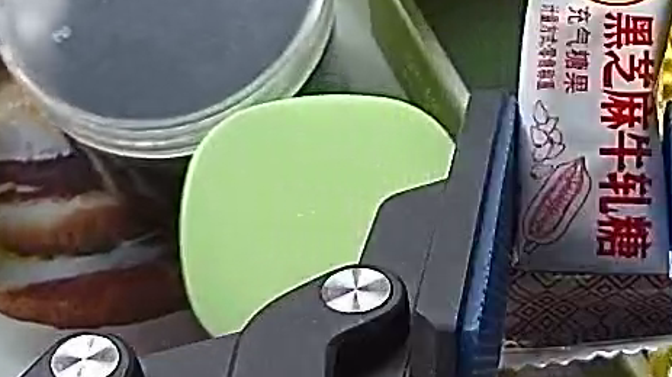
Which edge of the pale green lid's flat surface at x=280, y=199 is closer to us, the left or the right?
Right
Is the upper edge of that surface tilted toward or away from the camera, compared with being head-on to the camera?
Away
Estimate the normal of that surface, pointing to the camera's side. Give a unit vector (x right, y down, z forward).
x=-0.09, y=-0.38, z=-0.92
